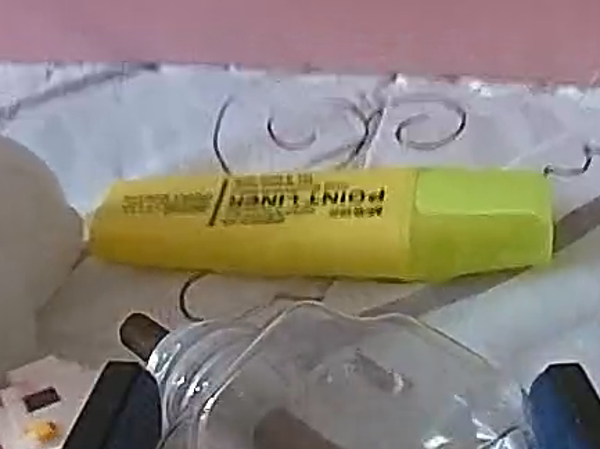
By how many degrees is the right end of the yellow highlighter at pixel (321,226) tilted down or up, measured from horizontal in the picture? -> 1° up.
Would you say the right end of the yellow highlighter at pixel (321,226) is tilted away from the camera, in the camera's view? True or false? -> False.
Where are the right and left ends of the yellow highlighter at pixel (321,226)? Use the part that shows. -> (553,220) and (89,228)
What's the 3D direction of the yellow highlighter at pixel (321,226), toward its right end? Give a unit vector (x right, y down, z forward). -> (0.96, -0.02, -0.27)
